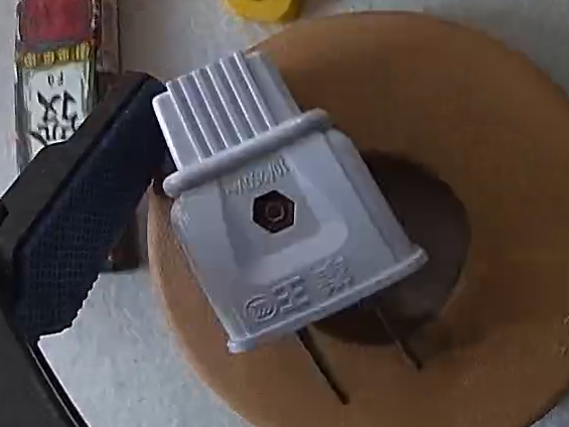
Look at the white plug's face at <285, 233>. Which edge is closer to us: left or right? right
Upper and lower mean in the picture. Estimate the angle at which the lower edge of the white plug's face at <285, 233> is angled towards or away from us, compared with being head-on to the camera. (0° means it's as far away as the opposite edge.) away by 4 degrees
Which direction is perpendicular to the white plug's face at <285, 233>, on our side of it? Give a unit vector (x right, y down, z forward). [-0.27, 0.04, -0.96]
